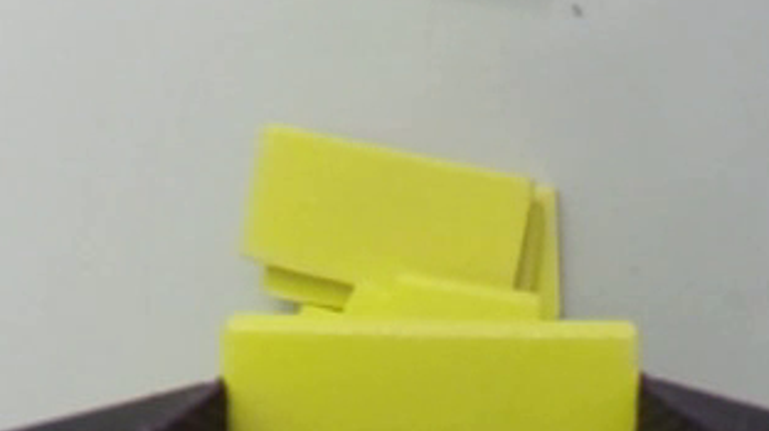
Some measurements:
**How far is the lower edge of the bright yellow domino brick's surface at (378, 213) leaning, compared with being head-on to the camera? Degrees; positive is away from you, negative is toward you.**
3

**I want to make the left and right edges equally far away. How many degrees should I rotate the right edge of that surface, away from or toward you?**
Turn it away from me by 10°.

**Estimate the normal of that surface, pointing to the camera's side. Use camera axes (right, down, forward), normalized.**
(-0.18, 0.05, -0.98)

